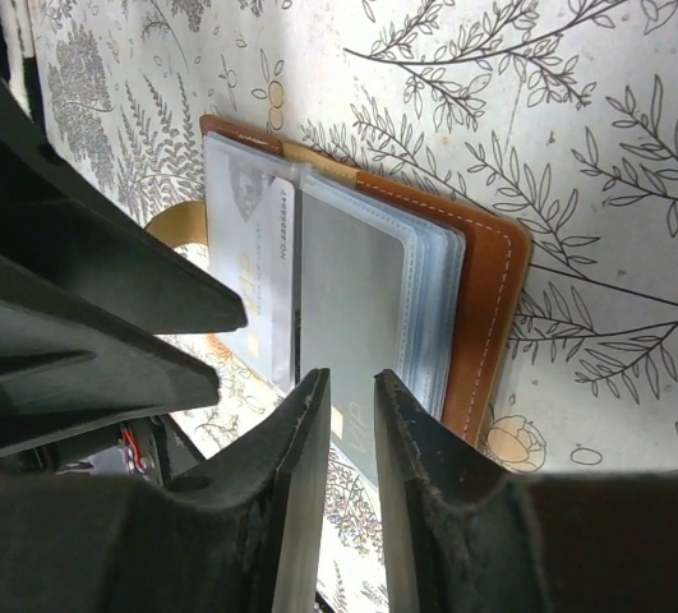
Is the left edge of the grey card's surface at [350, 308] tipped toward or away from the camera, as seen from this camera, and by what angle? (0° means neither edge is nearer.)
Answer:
56° away
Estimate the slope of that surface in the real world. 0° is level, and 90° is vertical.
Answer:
3°
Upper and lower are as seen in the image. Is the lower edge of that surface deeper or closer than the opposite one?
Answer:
deeper
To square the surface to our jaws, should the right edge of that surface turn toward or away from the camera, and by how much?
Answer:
turn it 53° away from the camera
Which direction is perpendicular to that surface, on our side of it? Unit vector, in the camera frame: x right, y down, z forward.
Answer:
(-0.82, 0.22, -0.53)
